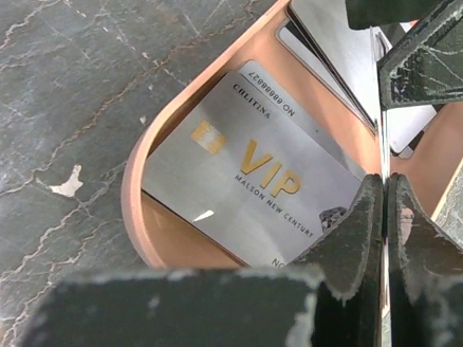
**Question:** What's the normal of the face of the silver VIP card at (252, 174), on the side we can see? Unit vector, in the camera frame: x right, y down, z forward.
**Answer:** x=0.28, y=-0.09, z=-0.96

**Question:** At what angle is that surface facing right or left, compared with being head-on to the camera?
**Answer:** right by 19°

